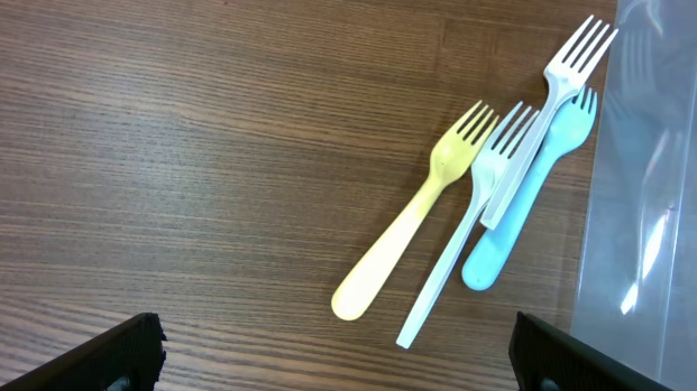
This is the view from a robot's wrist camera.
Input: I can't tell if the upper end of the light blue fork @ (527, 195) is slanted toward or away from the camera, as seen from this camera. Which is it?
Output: away
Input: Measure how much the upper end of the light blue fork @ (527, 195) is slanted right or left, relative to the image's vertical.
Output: right by 32 degrees
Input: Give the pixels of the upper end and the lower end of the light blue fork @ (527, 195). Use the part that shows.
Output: (592, 89) and (469, 287)
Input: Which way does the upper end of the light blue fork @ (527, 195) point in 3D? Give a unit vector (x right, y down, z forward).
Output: (0.55, -0.83, 0.09)
